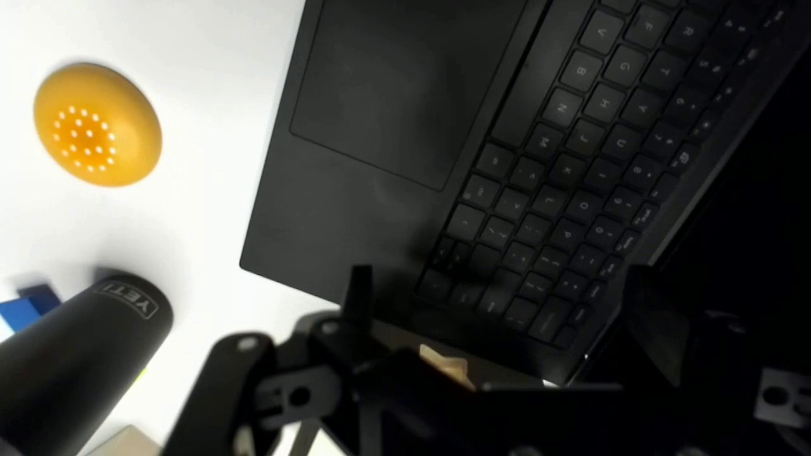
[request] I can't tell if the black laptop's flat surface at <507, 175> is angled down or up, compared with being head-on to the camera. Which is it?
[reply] Down.
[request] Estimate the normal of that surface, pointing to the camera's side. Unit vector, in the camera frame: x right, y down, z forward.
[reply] x=-0.11, y=0.39, z=-0.91
